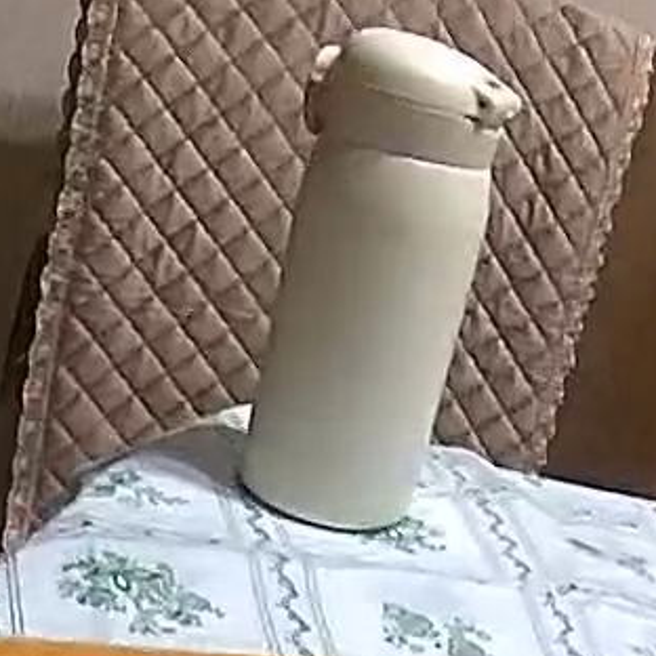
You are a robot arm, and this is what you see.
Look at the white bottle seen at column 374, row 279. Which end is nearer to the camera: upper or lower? The upper end
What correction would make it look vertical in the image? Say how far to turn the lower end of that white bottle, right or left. Turn it 13 degrees right
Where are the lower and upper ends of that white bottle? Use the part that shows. column 317, row 523 and column 430, row 39
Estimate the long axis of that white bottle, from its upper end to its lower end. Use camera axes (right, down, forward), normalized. x=-0.21, y=0.94, z=0.28
